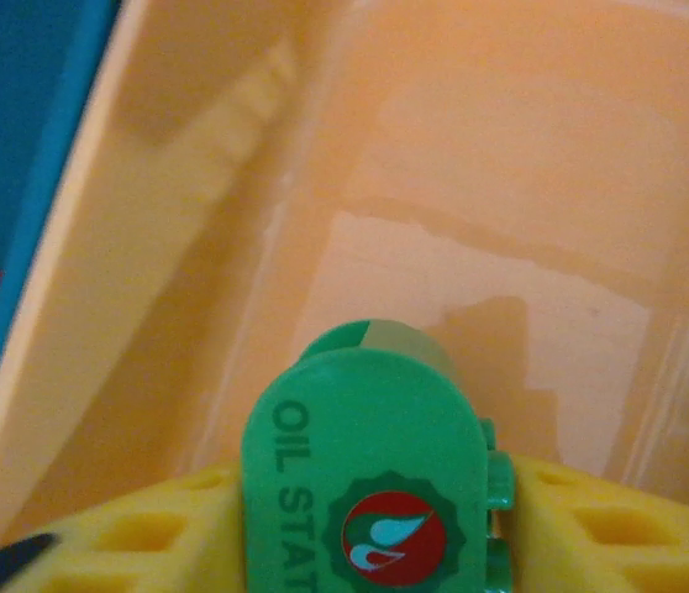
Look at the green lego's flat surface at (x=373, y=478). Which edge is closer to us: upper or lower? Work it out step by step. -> Normal (right, down, forward): (-0.12, 0.09, -0.99)
Result: The upper edge
